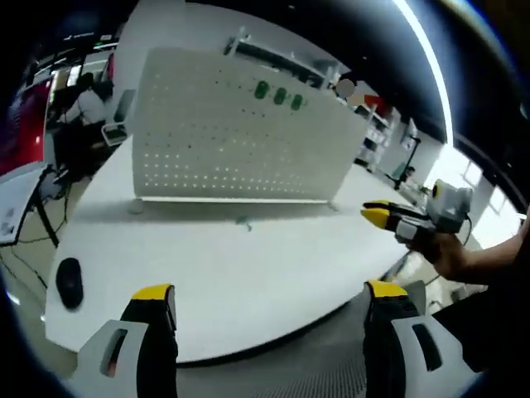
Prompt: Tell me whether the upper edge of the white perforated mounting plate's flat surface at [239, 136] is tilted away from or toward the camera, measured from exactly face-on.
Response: Toward

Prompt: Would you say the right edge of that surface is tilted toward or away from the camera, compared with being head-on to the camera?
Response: Away

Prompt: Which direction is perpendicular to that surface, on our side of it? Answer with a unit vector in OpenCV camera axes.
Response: [0.38, 0.58, -0.72]

